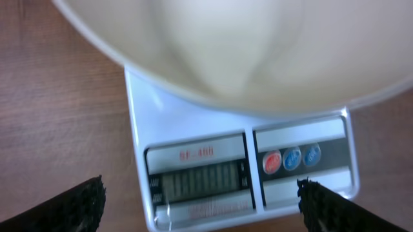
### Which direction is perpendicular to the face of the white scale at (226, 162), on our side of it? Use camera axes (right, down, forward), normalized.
x=0.08, y=-0.02, z=-1.00

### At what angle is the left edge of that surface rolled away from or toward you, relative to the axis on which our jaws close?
toward me by 4°

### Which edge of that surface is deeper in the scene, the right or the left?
the right edge

